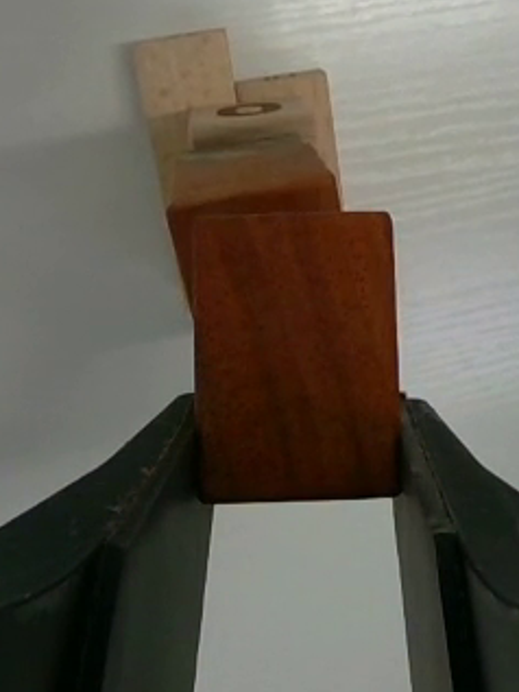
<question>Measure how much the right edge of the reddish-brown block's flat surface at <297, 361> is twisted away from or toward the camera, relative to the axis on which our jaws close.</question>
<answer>3° away from the camera</answer>
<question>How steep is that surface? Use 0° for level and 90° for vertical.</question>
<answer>21°</answer>
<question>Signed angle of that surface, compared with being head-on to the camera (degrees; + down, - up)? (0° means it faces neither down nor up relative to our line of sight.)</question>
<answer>3</answer>
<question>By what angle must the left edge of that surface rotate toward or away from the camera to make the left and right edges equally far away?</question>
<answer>0°</answer>
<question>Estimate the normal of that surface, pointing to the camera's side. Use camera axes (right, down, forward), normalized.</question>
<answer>x=-0.05, y=0.04, z=-1.00</answer>
